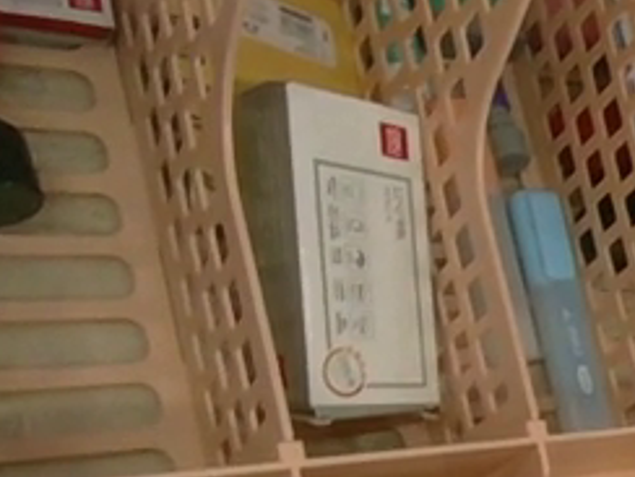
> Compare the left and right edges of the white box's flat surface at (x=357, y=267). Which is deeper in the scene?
the right edge
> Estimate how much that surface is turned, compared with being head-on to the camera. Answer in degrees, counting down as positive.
-10
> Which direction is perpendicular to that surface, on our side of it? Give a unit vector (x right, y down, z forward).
x=0.55, y=-0.16, z=-0.82
